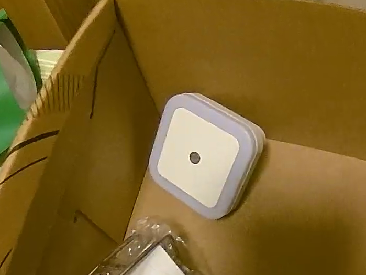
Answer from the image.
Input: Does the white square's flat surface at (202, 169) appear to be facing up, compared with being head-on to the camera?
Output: No.
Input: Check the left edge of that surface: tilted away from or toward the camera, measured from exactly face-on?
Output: Away.
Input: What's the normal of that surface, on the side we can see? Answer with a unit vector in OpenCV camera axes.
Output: [-0.46, 0.21, -0.86]
